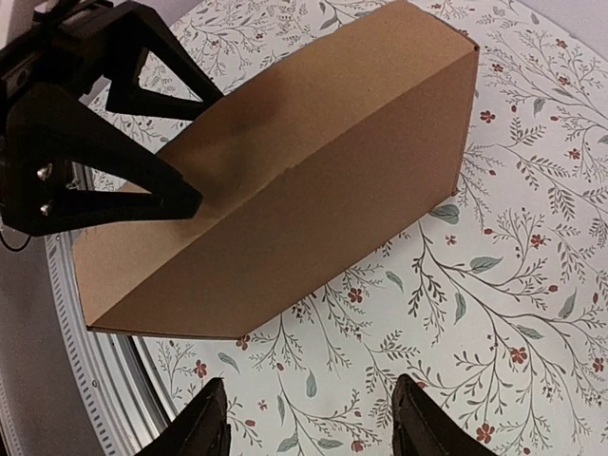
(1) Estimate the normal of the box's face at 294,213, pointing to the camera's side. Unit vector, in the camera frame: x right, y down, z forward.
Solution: x=0.48, y=0.76, z=-0.44
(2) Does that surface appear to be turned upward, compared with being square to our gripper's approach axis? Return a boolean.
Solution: False
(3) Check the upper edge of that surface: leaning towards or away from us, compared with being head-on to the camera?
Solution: Towards us
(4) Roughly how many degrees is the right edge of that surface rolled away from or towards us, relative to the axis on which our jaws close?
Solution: 28° away from us
